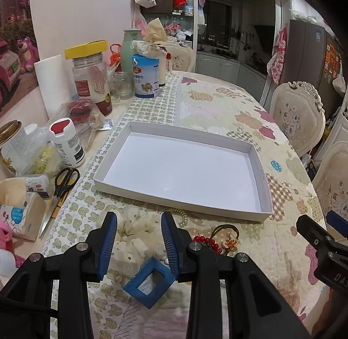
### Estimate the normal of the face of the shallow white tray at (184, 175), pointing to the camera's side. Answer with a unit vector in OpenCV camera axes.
x=0.12, y=-0.66, z=-0.74

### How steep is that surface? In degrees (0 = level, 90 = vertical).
1 deg.

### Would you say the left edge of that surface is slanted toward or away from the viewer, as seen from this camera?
Toward the viewer.

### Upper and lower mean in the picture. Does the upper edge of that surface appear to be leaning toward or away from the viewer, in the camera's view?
Away from the viewer.

